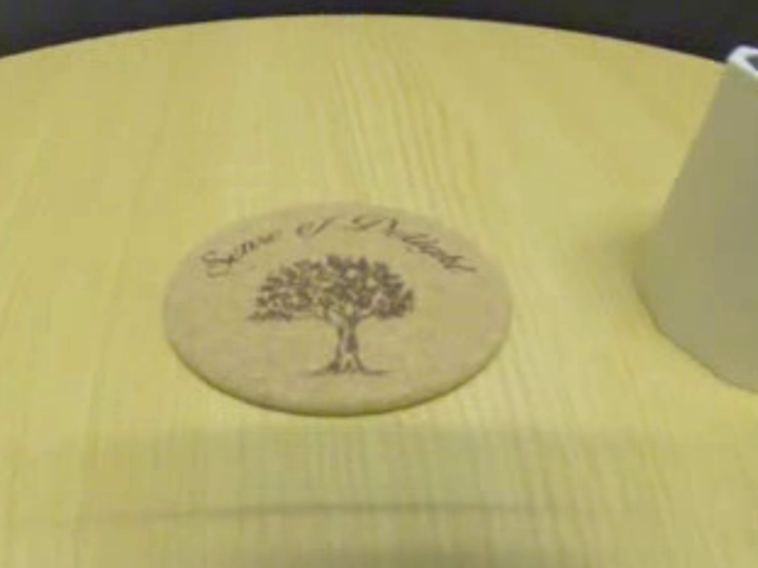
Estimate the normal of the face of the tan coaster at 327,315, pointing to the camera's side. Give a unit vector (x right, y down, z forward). x=0.04, y=-0.74, z=-0.68
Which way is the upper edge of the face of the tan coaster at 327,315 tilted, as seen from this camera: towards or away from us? Away
